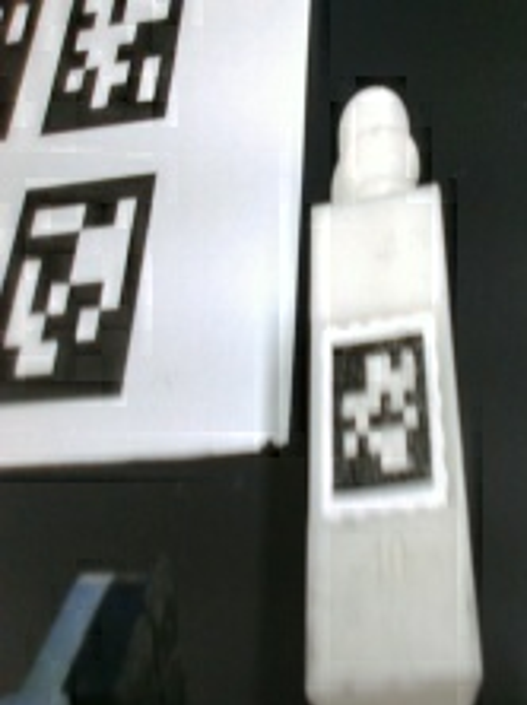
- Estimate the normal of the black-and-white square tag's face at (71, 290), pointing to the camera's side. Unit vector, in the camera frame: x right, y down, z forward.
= [-0.27, -0.50, -0.82]
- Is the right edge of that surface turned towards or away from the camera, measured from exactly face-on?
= towards the camera
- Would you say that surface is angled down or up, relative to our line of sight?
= up
